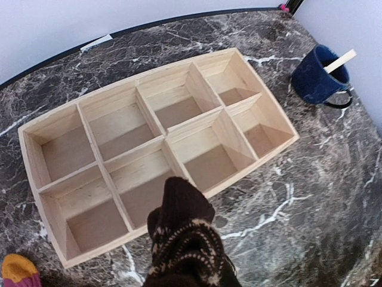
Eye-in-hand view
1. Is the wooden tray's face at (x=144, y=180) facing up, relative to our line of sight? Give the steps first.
Normal (right, down, forward): (0.21, -0.33, -0.92)
Result: Yes
